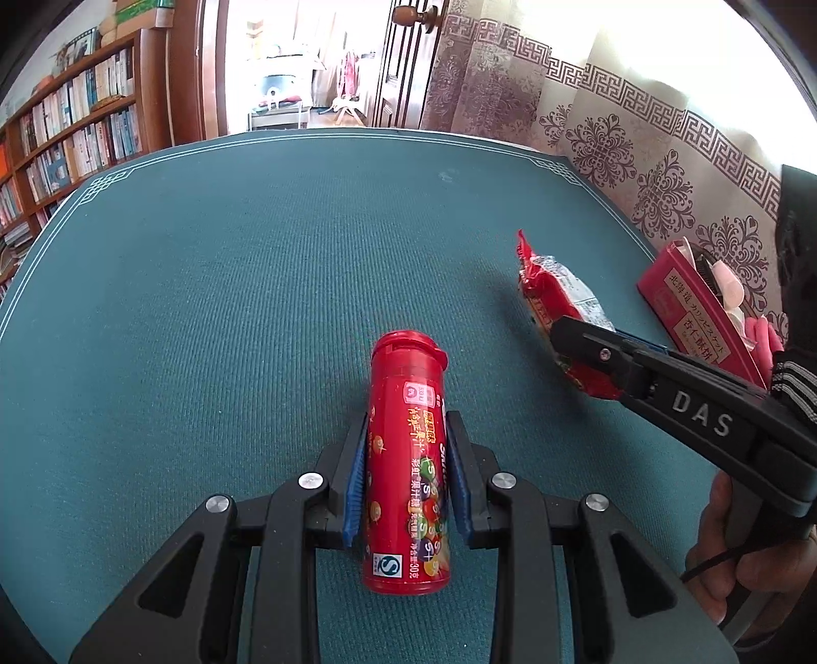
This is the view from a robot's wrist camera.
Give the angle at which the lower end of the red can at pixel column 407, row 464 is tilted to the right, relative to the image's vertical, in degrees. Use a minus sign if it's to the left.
0
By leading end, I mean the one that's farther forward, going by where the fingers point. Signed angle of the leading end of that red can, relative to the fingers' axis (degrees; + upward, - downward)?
39
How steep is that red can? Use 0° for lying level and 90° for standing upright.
0°
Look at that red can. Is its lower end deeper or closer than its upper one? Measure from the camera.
closer
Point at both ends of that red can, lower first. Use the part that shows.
column 406, row 594 and column 407, row 330
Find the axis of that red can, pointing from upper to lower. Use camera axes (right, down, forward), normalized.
(0.00, 0.79, -0.61)
